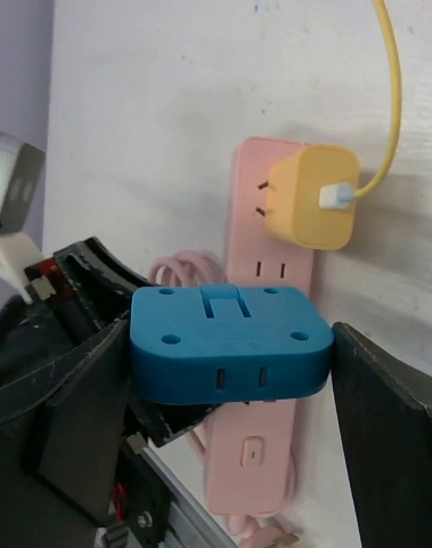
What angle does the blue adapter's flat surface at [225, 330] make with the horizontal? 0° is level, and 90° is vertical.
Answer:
81 deg.
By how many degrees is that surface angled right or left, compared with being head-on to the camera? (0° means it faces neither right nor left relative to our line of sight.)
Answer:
6 deg right.
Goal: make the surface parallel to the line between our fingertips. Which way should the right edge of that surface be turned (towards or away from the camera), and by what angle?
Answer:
Turn it 4 deg towards the camera.
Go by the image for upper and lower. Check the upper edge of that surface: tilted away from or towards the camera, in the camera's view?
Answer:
Away.
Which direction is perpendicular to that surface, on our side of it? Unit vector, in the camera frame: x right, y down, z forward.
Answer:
(0.05, -0.93, -0.37)
